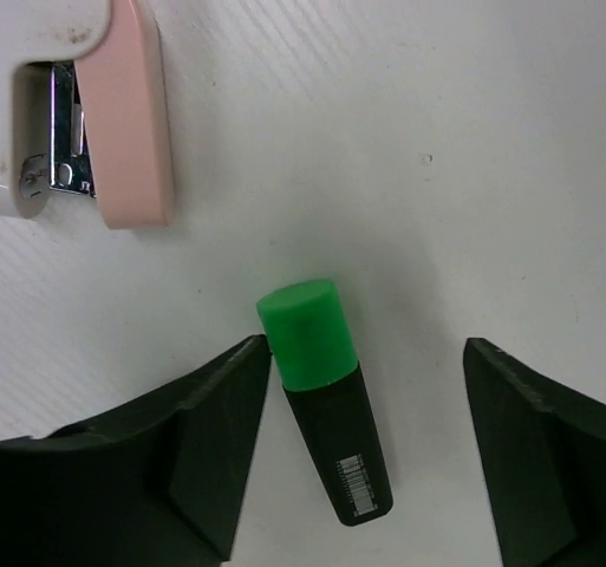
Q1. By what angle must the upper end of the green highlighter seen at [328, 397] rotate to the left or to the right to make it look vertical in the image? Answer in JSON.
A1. {"turn": "right", "degrees": 17}

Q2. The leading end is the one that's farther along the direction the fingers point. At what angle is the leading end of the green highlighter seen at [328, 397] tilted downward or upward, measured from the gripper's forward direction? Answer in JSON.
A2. {"direction": "up", "degrees": 67}

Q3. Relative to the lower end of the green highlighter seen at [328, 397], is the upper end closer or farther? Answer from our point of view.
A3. closer

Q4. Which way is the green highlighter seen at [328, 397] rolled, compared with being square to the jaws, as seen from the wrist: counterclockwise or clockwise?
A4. CCW

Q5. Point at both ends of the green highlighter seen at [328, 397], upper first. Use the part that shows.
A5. [294, 285] and [366, 521]

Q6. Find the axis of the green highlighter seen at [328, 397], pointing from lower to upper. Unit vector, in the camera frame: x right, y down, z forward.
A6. x=-0.26, y=-0.88, z=-0.39

